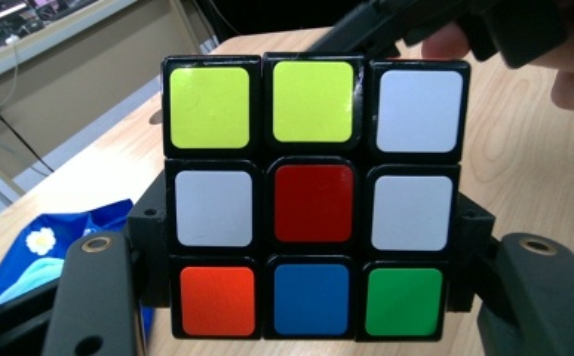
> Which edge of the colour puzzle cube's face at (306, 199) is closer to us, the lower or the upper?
upper
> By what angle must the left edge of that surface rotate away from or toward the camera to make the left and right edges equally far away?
turn it away from the camera by 5°
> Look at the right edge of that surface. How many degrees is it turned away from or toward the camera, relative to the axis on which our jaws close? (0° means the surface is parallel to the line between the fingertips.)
toward by 3°
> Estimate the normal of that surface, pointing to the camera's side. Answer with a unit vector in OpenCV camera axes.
x=0.03, y=0.16, z=-0.99
